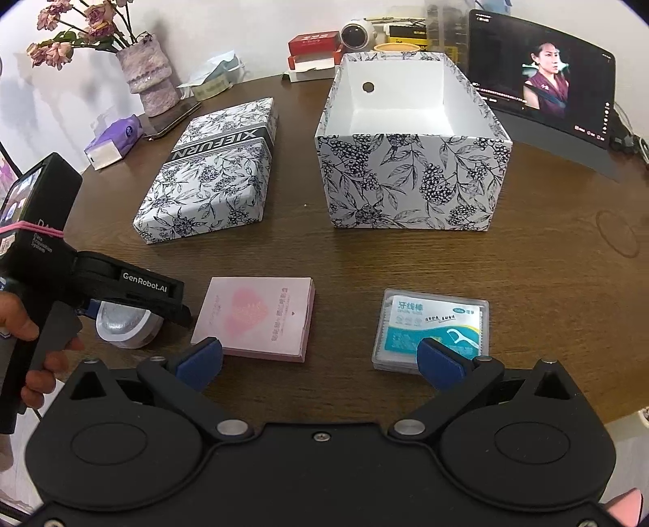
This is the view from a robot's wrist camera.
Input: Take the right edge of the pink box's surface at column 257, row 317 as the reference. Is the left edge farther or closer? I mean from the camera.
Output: Farther
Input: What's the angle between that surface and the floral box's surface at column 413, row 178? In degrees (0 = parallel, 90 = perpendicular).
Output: 89 degrees
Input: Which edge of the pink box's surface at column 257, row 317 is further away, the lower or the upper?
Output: The upper edge
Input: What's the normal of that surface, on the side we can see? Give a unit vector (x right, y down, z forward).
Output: (-0.16, -0.58, -0.80)
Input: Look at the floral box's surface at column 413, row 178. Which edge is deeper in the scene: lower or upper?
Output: The lower edge
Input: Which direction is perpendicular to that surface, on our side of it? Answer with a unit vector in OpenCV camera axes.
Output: (-0.14, 0.80, -0.59)
